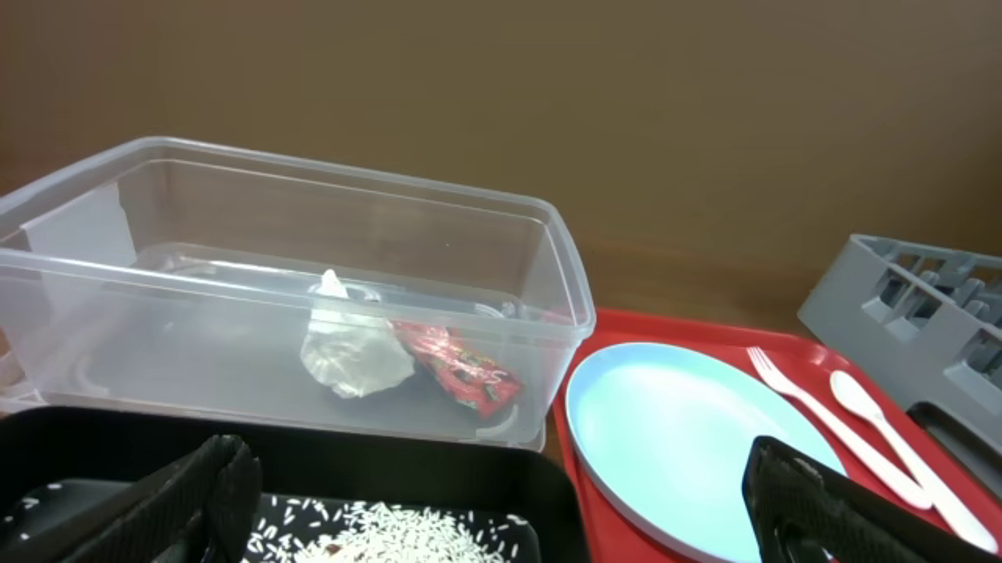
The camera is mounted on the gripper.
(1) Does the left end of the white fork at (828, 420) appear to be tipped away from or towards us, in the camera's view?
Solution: Away
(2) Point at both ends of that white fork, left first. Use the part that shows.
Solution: (746, 351) and (930, 506)
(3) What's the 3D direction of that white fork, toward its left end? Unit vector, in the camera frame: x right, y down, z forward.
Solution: (-0.32, -0.48, 0.82)
